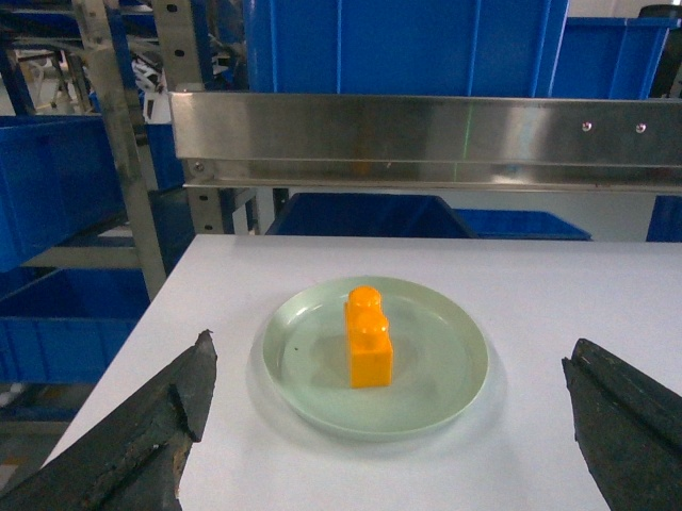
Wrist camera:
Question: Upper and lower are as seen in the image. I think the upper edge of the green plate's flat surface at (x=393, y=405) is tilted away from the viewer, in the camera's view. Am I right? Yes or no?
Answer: Yes

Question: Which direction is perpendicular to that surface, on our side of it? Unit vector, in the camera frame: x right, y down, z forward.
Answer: x=0.01, y=-0.83, z=-0.55

